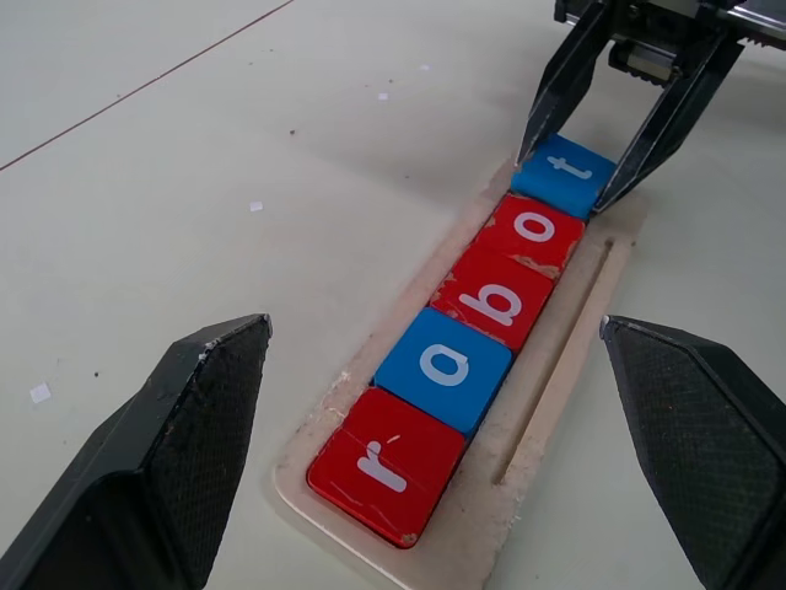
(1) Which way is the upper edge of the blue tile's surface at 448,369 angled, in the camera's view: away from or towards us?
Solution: away
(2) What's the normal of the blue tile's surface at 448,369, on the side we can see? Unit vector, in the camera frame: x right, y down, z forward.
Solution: (0.03, -0.60, -0.80)
